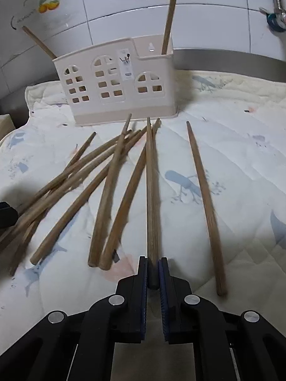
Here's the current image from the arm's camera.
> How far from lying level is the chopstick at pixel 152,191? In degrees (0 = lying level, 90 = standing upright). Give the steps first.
Ends: lower 154,265; upper 150,117
Axis, upper to lower (right, down, forward): x=-0.01, y=0.70, z=-0.71
Up: x=-0.16, y=-0.72, z=-0.68
Result: 1 degree
